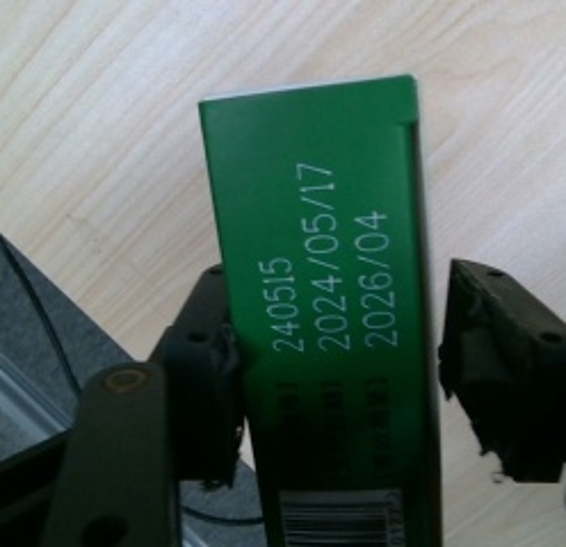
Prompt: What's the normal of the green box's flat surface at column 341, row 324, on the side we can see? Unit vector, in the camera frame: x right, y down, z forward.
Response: x=-0.10, y=0.25, z=-0.96

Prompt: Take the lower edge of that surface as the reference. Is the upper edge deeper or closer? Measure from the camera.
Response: closer

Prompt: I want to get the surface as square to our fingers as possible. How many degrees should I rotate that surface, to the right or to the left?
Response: turn it 3° right

